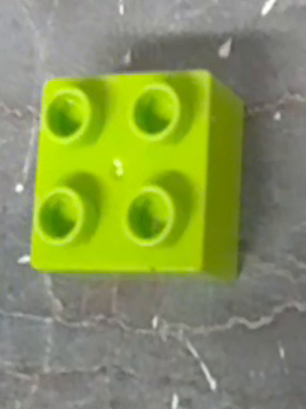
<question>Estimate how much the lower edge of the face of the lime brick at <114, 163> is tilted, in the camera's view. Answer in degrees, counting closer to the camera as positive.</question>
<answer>11</answer>
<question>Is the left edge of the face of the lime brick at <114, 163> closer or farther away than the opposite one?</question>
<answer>farther away</answer>
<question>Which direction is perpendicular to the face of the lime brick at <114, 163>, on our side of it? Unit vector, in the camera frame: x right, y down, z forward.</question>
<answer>(-0.31, -0.14, -0.94)</answer>
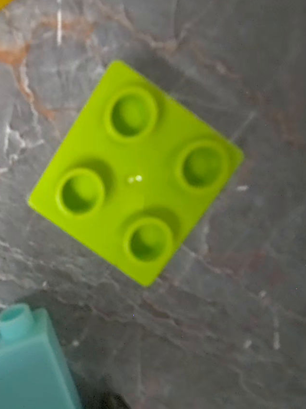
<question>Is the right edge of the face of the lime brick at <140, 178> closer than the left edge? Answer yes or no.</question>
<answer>no</answer>
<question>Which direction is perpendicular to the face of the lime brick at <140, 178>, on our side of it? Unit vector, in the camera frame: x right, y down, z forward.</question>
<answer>(0.31, 0.15, -0.94)</answer>
